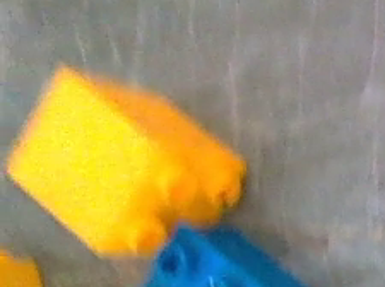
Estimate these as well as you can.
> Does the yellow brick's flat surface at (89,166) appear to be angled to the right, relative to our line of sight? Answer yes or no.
no
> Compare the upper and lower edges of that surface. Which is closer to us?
lower
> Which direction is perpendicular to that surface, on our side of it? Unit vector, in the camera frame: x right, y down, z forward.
(-0.66, -0.16, -0.74)
